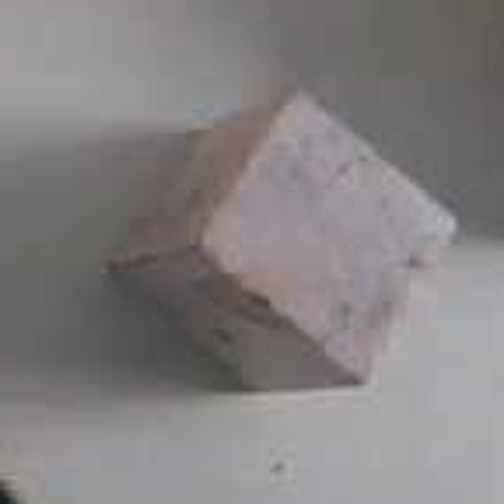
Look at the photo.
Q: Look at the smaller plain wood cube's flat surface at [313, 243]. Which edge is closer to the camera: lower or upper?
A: the lower edge
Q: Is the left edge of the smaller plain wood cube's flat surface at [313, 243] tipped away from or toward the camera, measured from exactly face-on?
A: toward the camera
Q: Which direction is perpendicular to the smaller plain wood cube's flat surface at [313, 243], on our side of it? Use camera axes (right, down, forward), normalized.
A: (0.46, -0.14, -0.88)
